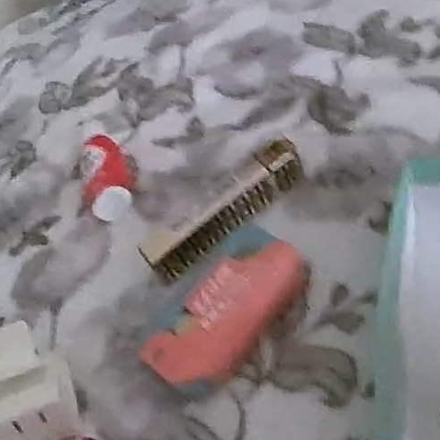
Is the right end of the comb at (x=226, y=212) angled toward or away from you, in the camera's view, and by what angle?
8° away from me.
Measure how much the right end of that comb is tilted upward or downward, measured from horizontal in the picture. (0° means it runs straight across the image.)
40° upward.
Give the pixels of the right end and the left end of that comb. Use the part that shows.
(x=300, y=154) and (x=155, y=274)
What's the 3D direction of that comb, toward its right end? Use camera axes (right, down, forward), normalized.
x=0.78, y=-0.62, z=0.12
